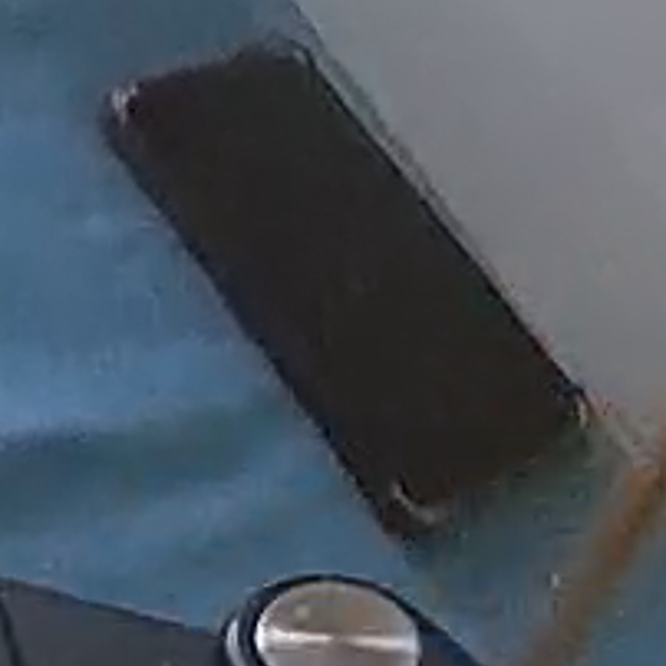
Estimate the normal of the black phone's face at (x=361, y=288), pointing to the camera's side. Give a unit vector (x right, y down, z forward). (0.40, -0.59, -0.70)
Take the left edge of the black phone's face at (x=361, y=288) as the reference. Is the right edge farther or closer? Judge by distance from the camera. Farther.
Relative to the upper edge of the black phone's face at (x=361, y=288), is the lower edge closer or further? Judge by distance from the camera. Closer.
